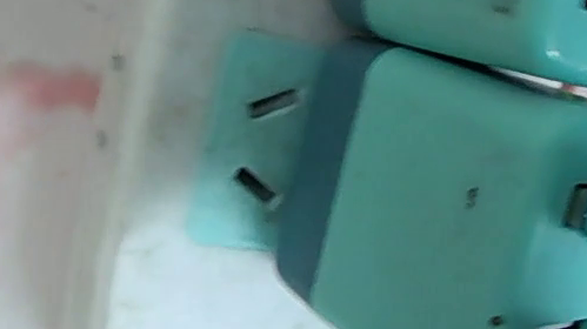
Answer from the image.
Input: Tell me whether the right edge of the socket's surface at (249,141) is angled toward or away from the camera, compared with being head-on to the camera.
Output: Away from the camera
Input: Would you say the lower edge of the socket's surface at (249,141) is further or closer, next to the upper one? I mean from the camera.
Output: Further
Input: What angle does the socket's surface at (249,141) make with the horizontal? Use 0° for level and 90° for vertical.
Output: 2 degrees
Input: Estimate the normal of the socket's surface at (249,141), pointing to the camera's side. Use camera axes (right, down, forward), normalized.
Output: (0.33, 0.26, -0.91)
